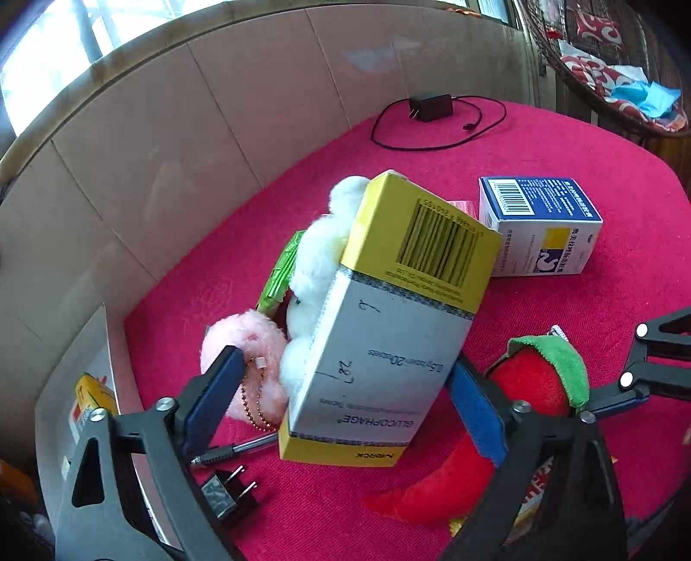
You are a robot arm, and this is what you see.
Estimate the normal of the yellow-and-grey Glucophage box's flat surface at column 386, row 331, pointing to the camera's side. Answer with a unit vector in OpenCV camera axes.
[0.16, 0.17, -0.97]
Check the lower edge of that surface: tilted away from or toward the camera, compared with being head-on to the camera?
away
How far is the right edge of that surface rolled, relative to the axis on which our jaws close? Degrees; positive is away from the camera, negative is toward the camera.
8
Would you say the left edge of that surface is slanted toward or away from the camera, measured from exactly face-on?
toward
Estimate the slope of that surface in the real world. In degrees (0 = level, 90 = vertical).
55°
